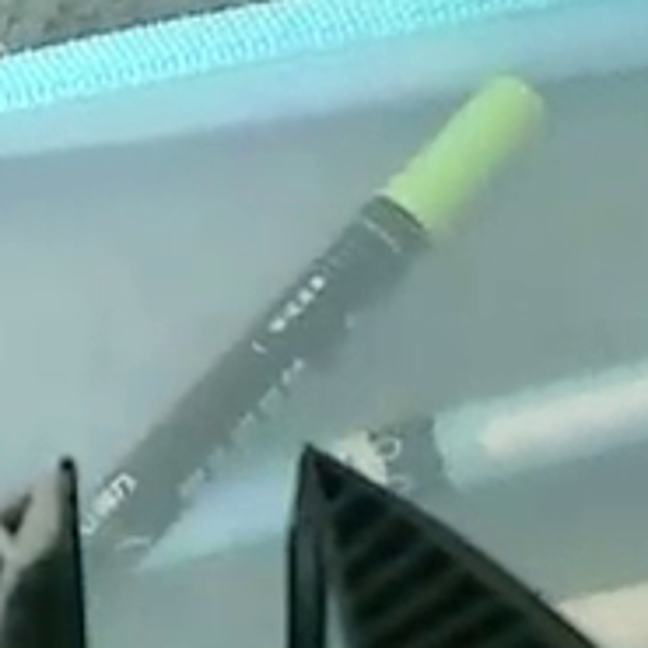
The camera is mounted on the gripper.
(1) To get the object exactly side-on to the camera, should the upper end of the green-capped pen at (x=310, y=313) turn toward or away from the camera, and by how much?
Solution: turn it 2° toward the camera
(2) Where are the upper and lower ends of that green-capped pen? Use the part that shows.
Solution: (x=528, y=84) and (x=93, y=541)
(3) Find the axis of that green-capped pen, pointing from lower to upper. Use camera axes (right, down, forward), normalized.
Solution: [0.69, -0.72, 0.03]
